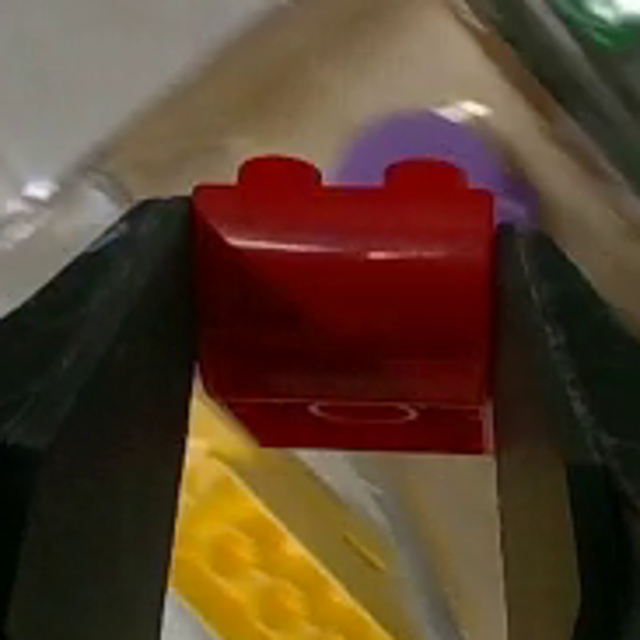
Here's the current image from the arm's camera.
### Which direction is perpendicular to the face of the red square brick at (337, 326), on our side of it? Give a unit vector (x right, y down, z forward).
[-0.10, 0.61, -0.79]

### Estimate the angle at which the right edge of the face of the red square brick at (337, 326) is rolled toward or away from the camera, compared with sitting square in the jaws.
3° toward.

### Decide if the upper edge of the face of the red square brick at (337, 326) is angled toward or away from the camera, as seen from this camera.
Toward.

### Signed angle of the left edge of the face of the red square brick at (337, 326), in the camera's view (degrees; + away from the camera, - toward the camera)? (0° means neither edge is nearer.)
7

